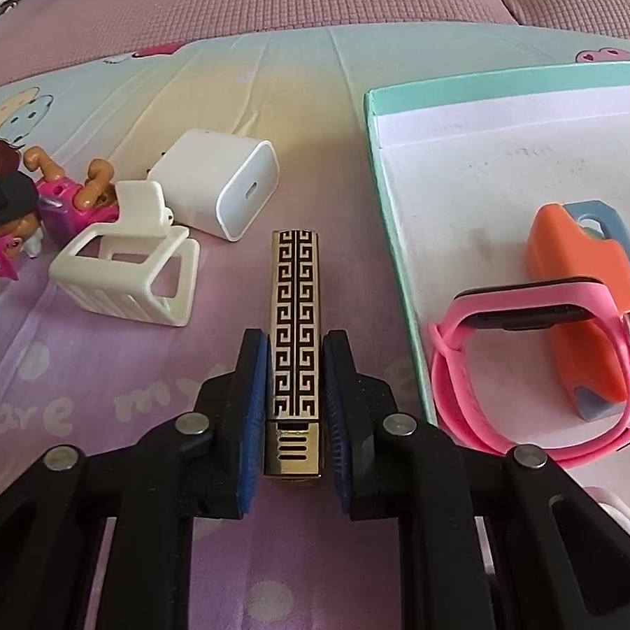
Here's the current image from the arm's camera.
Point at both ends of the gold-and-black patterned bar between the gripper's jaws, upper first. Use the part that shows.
column 298, row 230 and column 291, row 479
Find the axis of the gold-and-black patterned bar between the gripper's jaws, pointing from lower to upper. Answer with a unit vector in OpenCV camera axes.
[0.00, -0.89, 0.46]
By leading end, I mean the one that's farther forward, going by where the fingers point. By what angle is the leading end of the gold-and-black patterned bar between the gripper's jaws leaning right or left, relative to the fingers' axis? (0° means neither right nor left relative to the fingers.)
2 degrees right
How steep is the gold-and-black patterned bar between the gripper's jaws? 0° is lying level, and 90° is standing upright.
1 degree
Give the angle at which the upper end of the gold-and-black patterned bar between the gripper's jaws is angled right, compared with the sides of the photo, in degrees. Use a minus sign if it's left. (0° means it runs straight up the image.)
2
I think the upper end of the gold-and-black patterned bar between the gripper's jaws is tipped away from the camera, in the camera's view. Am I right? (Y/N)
Y
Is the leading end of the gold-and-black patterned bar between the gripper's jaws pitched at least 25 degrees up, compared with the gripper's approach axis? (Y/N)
Y
